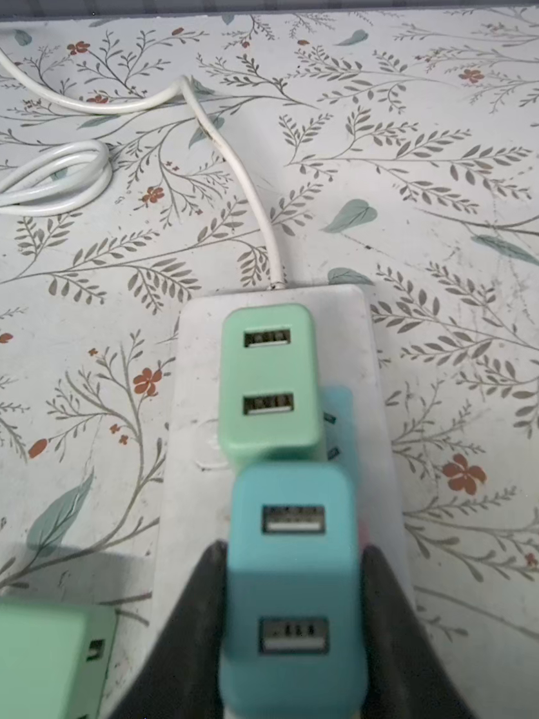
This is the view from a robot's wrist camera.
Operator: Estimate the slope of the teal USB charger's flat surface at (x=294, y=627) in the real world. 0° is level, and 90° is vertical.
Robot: 7°.
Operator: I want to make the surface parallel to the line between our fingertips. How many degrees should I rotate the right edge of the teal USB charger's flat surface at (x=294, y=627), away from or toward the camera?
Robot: Turn it away from the camera by 2°.
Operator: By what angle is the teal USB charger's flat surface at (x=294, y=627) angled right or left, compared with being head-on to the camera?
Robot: Left by 2°.
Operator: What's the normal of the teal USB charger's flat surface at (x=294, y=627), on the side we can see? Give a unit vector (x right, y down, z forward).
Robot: x=-0.09, y=-0.35, z=-0.93
